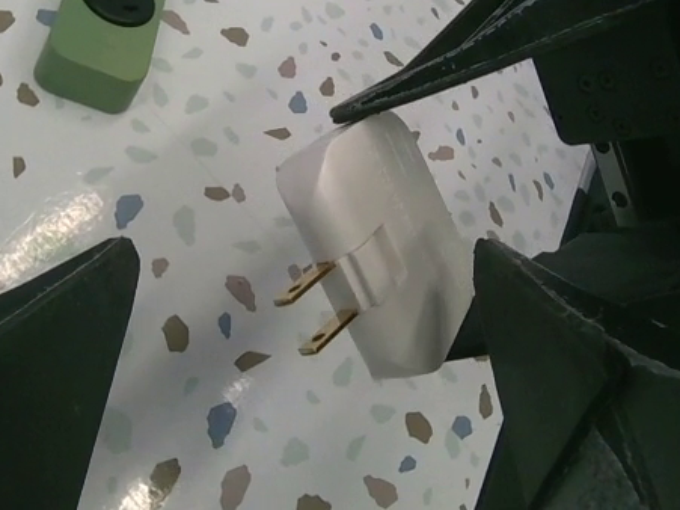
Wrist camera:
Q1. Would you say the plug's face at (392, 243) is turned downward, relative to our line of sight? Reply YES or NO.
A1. NO

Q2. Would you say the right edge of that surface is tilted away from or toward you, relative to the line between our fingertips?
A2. away

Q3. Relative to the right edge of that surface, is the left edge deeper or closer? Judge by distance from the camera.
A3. closer

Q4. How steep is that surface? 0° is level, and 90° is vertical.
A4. 17°

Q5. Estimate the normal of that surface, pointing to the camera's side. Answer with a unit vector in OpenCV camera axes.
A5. (0.79, -0.20, -0.59)

